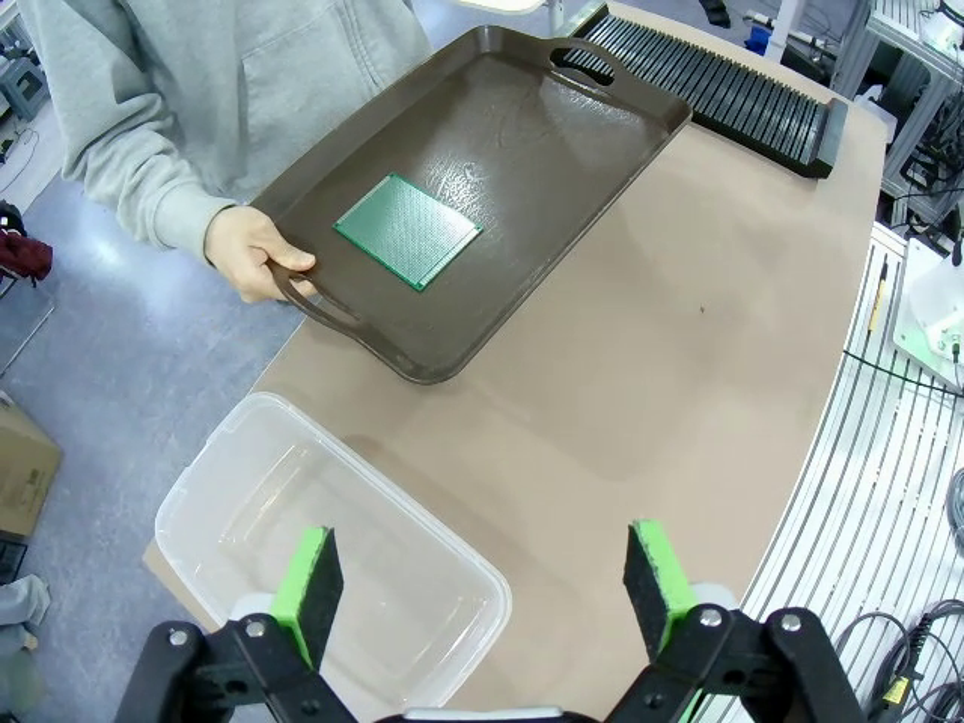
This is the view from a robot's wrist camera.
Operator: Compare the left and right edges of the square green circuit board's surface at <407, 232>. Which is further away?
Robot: Left
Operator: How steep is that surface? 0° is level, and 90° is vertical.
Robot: 3 deg
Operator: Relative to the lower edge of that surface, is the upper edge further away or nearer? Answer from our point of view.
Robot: Further away
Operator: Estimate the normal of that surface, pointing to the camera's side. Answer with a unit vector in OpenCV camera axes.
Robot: x=-0.11, y=-0.41, z=-0.91
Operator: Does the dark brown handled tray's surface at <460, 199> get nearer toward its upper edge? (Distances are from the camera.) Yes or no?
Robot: No
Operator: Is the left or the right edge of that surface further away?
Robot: Left
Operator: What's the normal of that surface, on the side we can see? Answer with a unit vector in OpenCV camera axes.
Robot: x=-0.13, y=-0.40, z=-0.91
